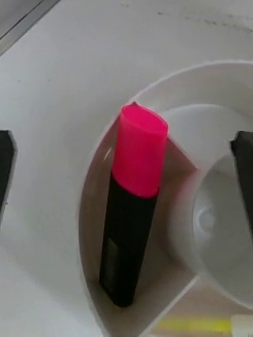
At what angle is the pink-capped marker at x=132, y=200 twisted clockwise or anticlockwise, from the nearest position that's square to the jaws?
clockwise by 11 degrees
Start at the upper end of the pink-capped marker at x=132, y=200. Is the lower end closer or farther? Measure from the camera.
farther
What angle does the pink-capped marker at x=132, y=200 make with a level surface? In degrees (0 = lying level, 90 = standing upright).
28 degrees
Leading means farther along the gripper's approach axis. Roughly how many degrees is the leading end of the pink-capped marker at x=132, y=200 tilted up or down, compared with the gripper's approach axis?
up by 50 degrees
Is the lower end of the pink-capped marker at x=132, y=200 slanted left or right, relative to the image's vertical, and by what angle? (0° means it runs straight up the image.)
left by 9 degrees
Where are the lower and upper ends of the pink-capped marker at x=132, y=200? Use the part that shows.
x=116, y=305 and x=147, y=105
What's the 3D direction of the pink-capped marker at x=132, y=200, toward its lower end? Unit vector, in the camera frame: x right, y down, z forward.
(-0.14, 0.92, 0.37)
